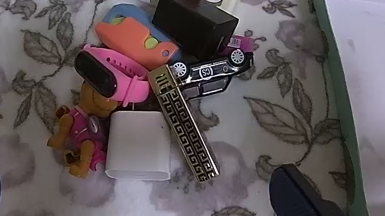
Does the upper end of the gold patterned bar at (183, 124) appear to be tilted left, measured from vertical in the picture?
Yes

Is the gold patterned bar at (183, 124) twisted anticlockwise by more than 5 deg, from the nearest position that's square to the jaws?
Yes

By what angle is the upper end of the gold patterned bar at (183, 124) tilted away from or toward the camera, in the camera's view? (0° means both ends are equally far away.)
6 deg toward the camera

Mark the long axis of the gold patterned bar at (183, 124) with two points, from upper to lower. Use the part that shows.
(155, 68) and (209, 179)

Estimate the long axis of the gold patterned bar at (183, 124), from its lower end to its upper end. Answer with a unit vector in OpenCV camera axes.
[-0.44, -0.90, -0.06]

